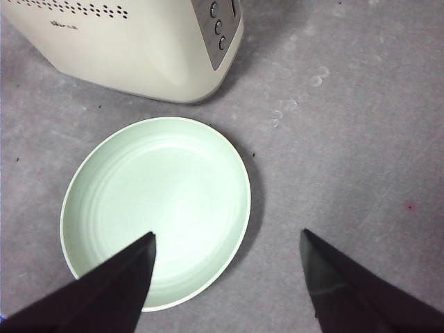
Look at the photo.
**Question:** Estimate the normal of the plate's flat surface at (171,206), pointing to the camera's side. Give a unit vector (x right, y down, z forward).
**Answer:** x=-0.16, y=-0.41, z=-0.90

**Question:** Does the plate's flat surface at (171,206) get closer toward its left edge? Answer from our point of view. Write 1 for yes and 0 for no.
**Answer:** 0

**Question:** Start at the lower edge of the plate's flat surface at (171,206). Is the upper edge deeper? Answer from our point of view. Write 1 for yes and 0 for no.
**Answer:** 1

